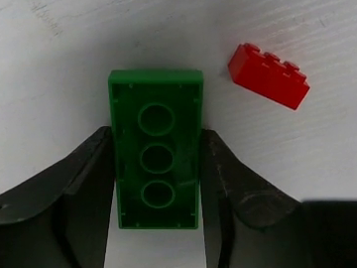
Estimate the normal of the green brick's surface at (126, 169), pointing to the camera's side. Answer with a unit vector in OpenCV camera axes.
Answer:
(0.01, 0.46, -0.89)
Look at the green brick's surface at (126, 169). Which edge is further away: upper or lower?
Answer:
The lower edge.
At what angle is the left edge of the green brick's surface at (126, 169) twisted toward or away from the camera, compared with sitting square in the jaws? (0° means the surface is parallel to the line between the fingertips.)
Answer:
0 degrees.
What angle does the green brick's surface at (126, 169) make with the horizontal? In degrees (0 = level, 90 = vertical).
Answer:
3 degrees.
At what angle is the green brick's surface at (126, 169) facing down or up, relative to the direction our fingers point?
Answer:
29 degrees up.
